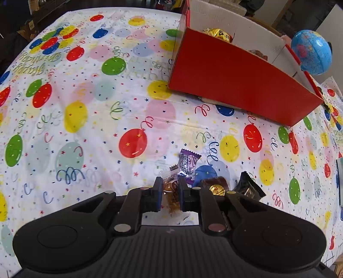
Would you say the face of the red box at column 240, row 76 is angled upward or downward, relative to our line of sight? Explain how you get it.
Normal (right, down, forward): (-0.13, 0.90, -0.41)
Result: down
